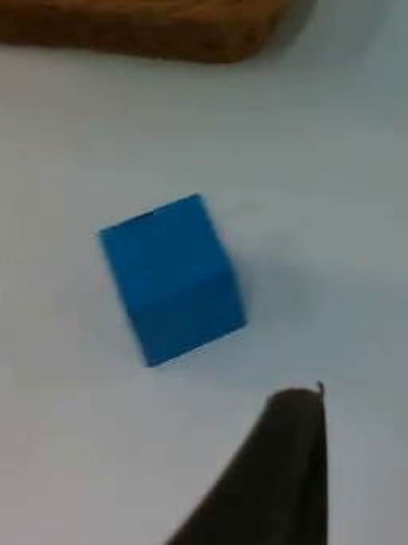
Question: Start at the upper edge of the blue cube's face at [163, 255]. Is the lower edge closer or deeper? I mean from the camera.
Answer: closer

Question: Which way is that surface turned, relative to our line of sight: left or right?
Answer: left

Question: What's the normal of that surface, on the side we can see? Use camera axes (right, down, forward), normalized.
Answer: (-0.18, -0.57, -0.80)

